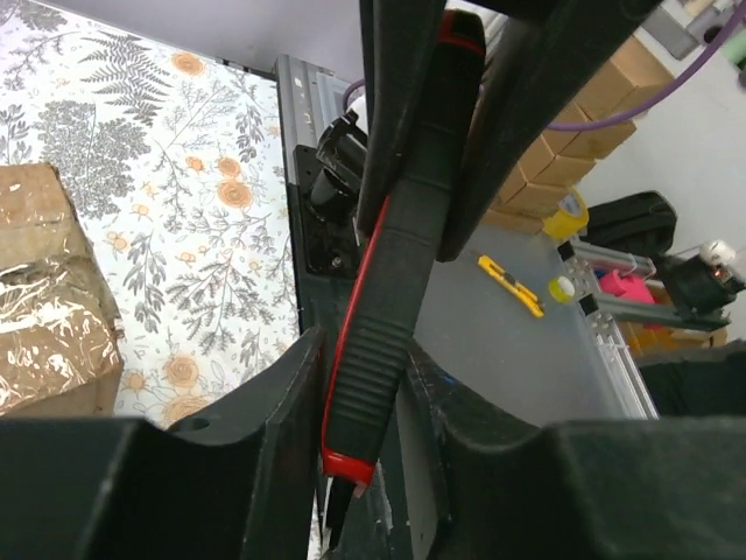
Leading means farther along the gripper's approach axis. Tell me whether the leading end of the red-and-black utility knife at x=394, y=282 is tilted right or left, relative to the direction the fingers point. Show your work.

Ends: upper x=471, y=13; lower x=319, y=545
Axis, lower to upper (right, down, forward): (0.28, -0.94, 0.18)
Fingers: (-0.01, -0.76, 0.65)
Result: Right

